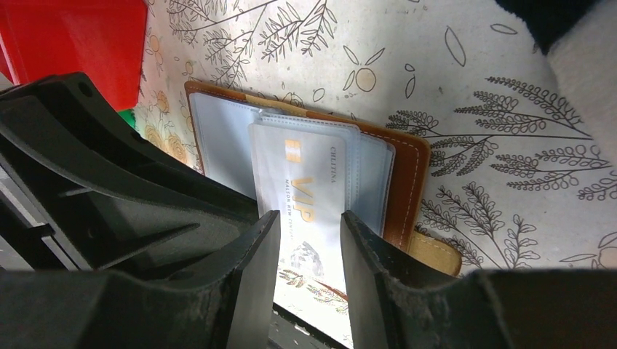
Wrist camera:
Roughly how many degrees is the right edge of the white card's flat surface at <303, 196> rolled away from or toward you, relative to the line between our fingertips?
toward me by 31 degrees

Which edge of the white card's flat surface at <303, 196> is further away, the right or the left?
the left edge

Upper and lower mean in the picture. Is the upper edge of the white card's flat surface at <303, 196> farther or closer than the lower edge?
closer

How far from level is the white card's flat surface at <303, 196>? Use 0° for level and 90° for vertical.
9 degrees

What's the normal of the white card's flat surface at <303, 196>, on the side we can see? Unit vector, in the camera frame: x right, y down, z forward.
x=-0.52, y=0.42, z=-0.74

